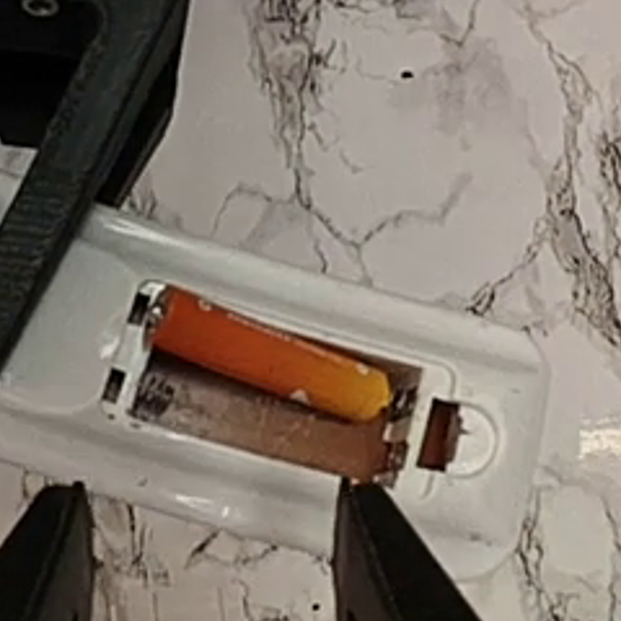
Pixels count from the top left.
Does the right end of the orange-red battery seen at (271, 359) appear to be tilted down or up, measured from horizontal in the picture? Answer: down
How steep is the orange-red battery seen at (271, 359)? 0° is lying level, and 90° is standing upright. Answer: 32 degrees
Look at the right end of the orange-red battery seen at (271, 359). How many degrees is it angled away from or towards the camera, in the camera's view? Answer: 10 degrees away
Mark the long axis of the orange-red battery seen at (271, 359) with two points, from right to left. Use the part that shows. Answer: (389, 406) and (155, 309)
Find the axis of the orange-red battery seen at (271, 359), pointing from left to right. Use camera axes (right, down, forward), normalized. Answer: [0.90, 0.39, 0.18]
